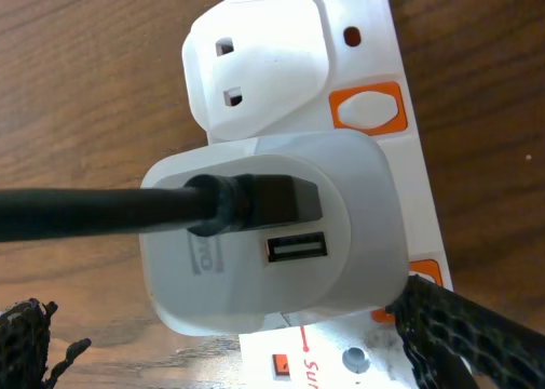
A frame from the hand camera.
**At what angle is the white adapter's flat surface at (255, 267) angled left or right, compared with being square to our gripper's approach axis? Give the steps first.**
Normal (right, down, forward): (-0.23, 0.00, -0.97)
Fingers: (-0.15, -0.42, 0.90)
Result: left by 25 degrees

